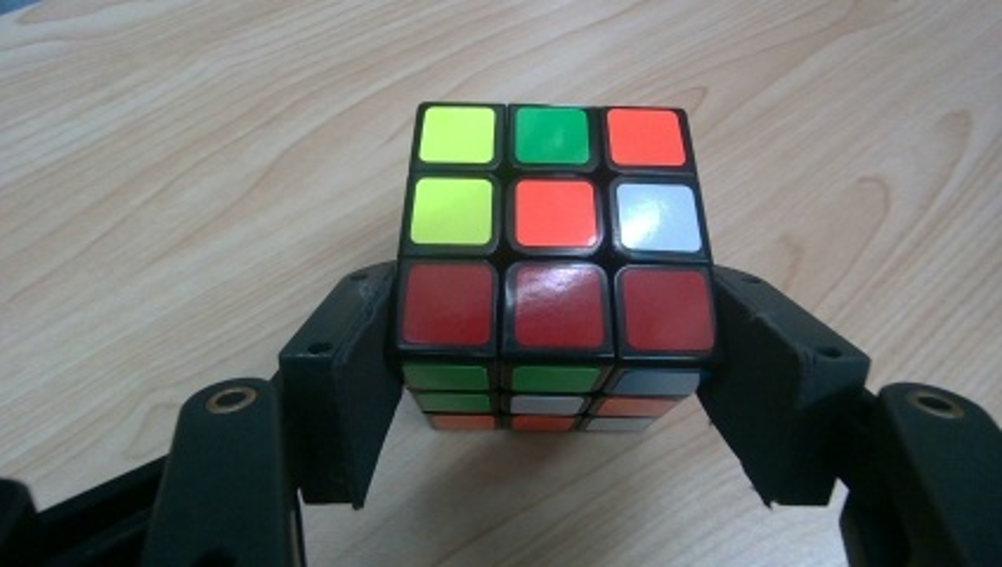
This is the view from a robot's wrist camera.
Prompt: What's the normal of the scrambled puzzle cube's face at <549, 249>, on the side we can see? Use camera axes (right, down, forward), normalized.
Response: x=0.01, y=-0.37, z=-0.93

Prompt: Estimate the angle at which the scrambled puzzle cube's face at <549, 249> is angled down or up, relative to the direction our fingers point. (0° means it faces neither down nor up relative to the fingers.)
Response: 39 degrees up

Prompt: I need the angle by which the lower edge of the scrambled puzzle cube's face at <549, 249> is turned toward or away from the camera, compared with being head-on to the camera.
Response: 26 degrees toward

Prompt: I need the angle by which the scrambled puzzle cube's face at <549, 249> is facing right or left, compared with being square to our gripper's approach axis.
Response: 1 degree right

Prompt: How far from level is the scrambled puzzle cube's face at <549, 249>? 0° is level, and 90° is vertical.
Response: 4 degrees

